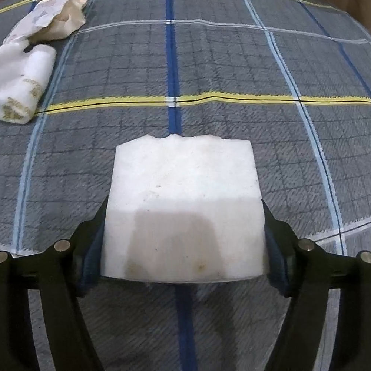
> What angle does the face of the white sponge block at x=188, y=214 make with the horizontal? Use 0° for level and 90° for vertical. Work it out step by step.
Normal (right, down, forward): [0.03, -0.44, -0.90]
Up: [0.04, -0.32, -0.95]
Result: 8 deg.
